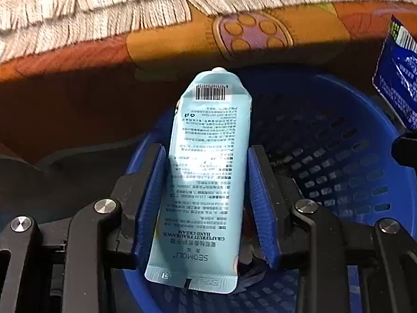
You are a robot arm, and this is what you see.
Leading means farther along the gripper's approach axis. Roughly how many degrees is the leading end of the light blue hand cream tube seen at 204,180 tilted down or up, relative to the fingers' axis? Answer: Up by 46 deg.
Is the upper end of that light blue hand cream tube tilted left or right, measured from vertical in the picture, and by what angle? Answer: Right by 7 deg.
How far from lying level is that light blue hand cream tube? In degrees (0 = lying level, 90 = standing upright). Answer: 1 deg.
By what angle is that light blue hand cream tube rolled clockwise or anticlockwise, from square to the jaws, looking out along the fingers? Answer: Clockwise by 10 deg.
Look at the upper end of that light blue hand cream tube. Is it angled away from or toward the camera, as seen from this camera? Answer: Away.
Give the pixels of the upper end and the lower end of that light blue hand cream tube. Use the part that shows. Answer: 217,67 and 188,290
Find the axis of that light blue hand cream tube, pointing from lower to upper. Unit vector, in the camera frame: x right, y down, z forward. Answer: (0.12, -0.96, 0.24)
